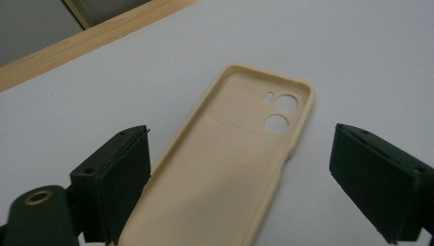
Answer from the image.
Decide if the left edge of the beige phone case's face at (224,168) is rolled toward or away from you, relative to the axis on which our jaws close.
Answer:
Away
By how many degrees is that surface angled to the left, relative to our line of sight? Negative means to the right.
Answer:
7
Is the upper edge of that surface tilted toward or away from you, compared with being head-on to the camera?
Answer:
Away
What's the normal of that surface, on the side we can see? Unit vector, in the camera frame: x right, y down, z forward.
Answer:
x=-0.15, y=-0.54, z=-0.83
